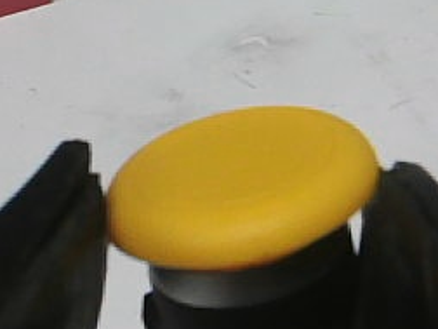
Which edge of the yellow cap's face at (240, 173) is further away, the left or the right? the left edge
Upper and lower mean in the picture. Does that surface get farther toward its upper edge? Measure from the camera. yes
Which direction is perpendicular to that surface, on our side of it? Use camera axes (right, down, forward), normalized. x=-0.15, y=-0.86, z=-0.48
